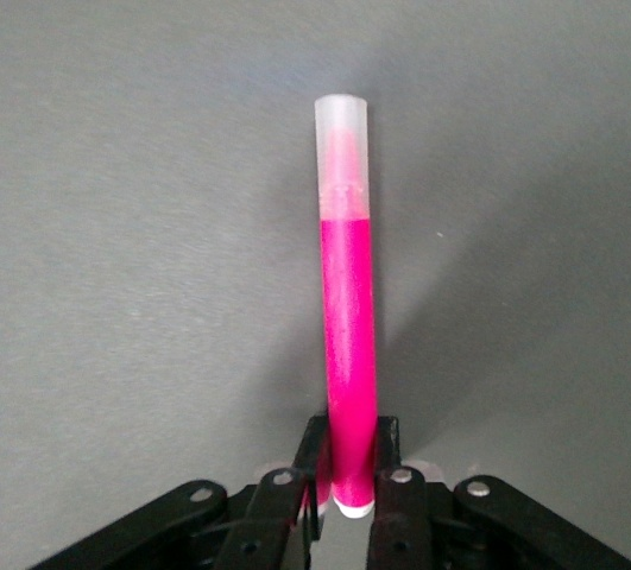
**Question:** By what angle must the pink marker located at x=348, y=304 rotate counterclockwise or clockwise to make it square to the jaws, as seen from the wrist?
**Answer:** turn it clockwise by 1 degree

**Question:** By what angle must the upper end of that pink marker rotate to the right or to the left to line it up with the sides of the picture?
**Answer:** turn it to the right by 3 degrees

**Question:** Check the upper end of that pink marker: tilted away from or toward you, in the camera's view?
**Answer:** toward me

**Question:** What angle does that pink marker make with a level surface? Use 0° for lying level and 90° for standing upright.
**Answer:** 3 degrees

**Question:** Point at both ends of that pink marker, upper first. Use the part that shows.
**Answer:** x=339, y=95 and x=357, y=517

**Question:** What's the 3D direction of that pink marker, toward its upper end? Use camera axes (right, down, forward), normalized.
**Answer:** (-0.05, -0.99, -0.10)

